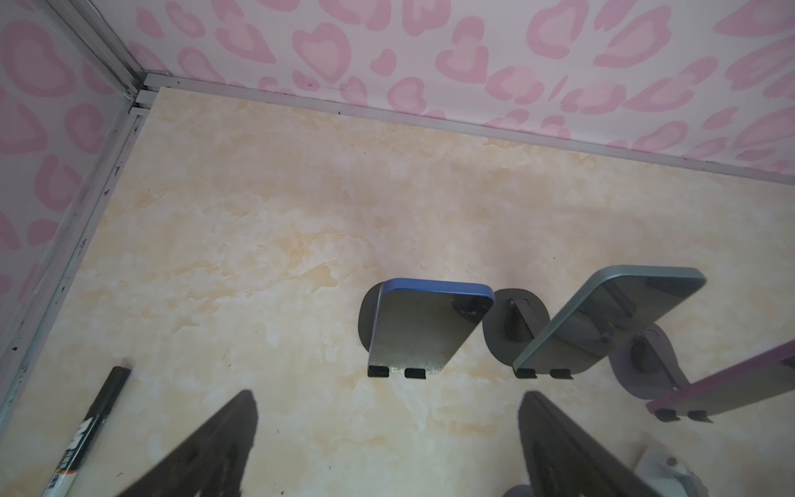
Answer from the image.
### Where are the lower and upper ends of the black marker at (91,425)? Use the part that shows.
(51,496) and (123,366)

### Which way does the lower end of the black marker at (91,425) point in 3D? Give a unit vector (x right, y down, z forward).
x=-0.25, y=0.89, z=-0.38

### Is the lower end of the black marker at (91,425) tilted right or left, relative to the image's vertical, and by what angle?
29° left

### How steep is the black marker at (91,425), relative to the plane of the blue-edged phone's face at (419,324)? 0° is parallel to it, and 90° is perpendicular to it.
68°

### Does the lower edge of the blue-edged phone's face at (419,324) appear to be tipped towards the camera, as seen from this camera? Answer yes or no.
no

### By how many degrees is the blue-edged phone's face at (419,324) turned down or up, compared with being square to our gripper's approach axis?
24° down

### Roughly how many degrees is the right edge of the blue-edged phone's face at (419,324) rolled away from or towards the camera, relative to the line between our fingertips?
1° towards

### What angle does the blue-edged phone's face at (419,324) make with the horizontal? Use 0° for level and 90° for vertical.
69°

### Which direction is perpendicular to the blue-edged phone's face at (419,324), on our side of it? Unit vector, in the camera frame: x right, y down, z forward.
x=0.01, y=0.77, z=-0.64

